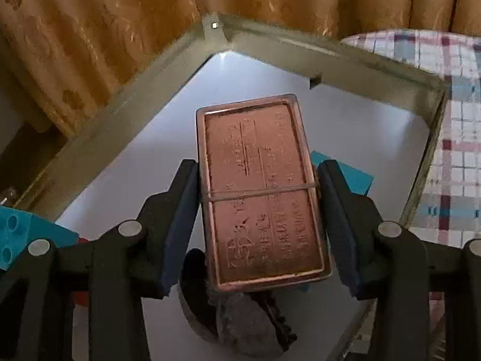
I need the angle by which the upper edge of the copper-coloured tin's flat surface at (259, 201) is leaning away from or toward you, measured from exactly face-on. away from me by 14 degrees
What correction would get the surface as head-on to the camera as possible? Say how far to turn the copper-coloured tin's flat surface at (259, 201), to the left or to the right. turn it to the right by 3 degrees
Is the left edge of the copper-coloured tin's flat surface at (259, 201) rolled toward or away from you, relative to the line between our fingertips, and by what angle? away from me by 3 degrees
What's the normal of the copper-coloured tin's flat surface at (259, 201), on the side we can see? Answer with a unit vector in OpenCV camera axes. (-0.10, -0.30, -0.95)
